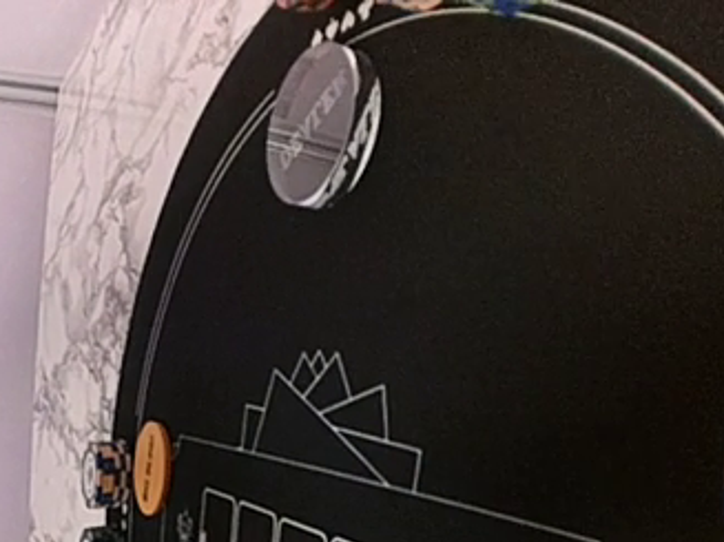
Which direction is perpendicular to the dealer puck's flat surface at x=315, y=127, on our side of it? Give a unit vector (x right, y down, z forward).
[-0.82, -0.16, -0.56]
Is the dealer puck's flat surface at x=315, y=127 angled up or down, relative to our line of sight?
Up.
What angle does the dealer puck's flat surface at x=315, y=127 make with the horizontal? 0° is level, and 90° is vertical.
1 degree.
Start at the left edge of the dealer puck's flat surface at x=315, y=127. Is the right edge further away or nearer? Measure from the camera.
Nearer.
